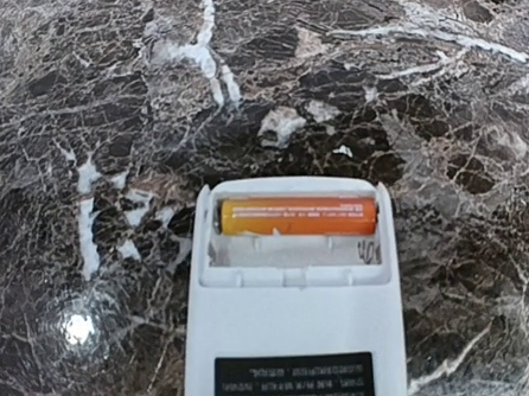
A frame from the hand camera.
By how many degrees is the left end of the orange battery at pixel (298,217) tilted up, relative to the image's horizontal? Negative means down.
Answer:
-1
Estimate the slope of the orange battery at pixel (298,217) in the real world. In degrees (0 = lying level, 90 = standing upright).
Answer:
8 deg.
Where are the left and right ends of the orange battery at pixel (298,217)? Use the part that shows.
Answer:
(221,218) and (376,216)
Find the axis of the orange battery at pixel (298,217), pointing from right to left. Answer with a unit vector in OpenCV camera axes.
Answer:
(-1.00, 0.01, 0.09)
